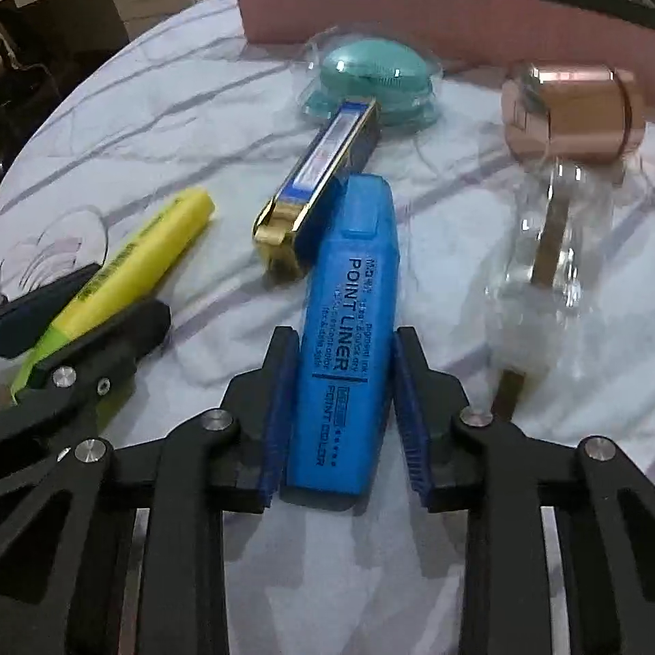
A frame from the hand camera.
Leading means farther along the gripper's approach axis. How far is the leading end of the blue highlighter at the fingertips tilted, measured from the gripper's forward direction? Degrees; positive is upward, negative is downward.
43

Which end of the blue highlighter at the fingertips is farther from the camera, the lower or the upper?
upper

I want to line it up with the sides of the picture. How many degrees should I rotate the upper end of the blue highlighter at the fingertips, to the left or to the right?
turn it left by 8°

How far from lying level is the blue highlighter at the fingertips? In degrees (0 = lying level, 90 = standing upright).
6°

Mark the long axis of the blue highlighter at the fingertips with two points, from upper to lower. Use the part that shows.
(370, 174) and (327, 491)

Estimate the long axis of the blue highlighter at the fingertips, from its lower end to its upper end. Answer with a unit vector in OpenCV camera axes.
(0.15, -0.93, 0.33)

